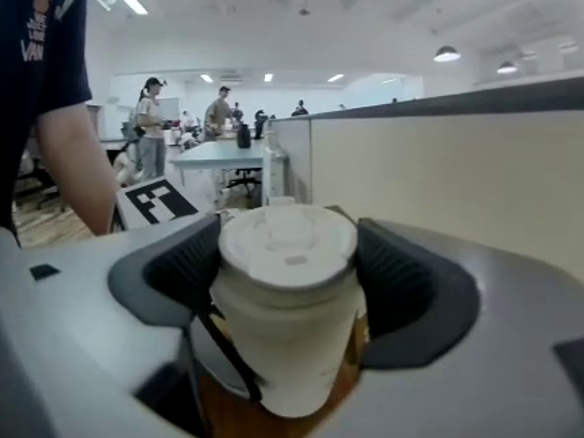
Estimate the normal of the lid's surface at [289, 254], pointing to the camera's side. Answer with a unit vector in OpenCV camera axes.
[0.00, -0.69, -0.73]
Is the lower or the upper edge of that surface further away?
Upper
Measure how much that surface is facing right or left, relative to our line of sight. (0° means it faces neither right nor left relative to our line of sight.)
1° left
